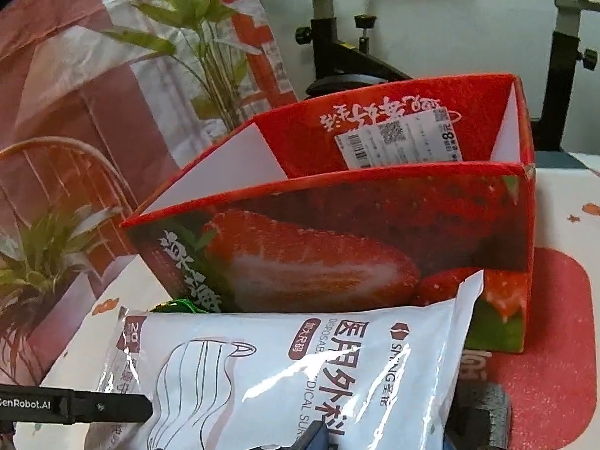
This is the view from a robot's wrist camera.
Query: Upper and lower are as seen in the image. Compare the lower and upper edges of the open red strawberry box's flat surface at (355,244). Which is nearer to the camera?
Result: The upper edge.
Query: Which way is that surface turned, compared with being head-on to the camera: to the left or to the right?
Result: To the left.
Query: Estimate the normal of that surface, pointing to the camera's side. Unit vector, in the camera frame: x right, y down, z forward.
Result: [-0.43, 0.58, -0.69]
